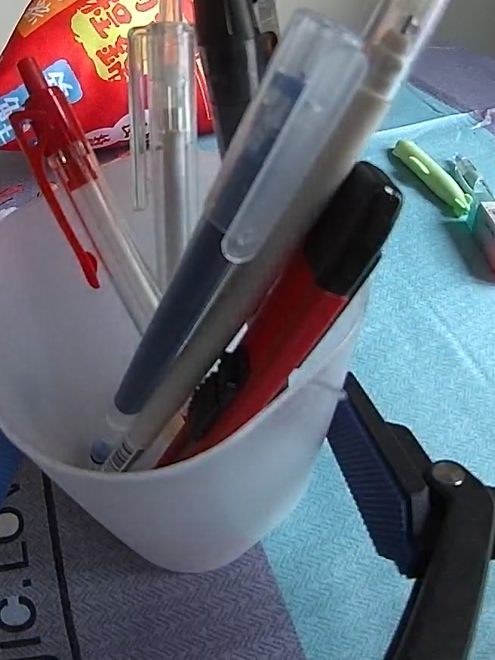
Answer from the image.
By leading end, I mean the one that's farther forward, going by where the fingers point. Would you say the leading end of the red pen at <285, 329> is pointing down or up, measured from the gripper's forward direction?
Down.

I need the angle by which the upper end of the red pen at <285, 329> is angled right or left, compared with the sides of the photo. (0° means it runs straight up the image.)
37 deg right.

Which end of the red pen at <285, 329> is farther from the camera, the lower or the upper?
The lower end.

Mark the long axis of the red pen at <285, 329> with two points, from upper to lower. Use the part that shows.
<392, 177> and <167, 472>

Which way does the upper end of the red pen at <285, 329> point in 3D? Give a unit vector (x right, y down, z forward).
[0.48, -0.68, -0.56]

